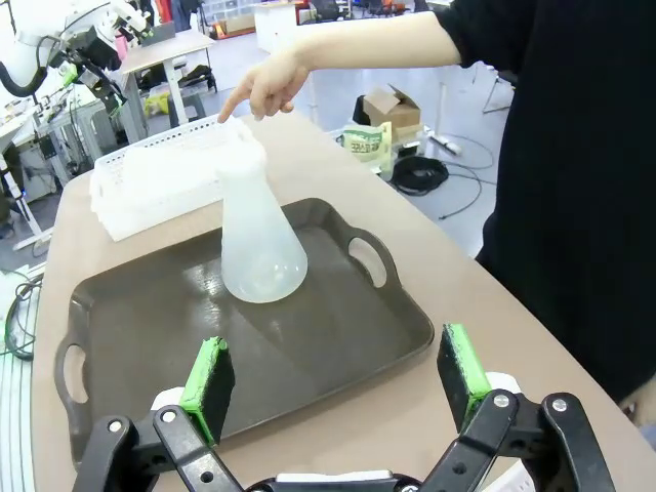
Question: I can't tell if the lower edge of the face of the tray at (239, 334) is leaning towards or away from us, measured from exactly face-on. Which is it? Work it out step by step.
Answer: Normal (right, down, forward): x=-0.07, y=-0.74, z=-0.67
Result: Towards.

